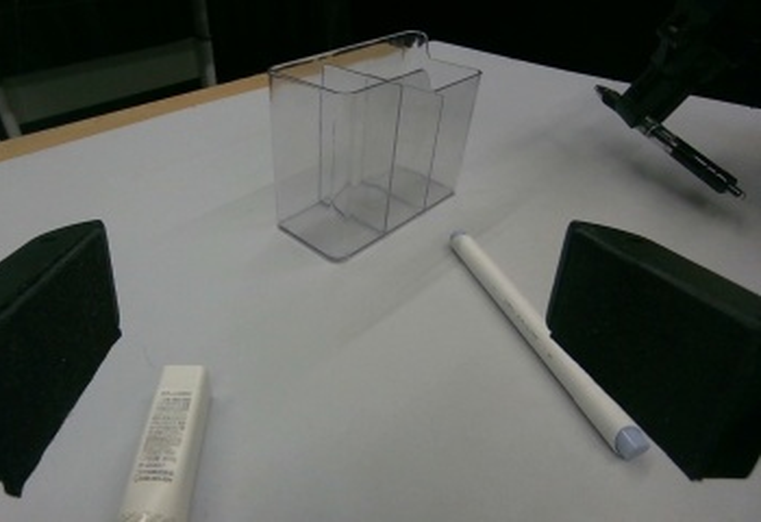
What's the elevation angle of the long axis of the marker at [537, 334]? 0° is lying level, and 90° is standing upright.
1 deg
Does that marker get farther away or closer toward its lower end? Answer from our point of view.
Closer
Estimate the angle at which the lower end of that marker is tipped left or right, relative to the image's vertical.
39 deg right
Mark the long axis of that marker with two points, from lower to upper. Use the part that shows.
[636, 456] and [455, 233]
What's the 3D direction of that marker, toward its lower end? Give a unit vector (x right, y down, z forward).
[0.34, 0.61, -0.72]
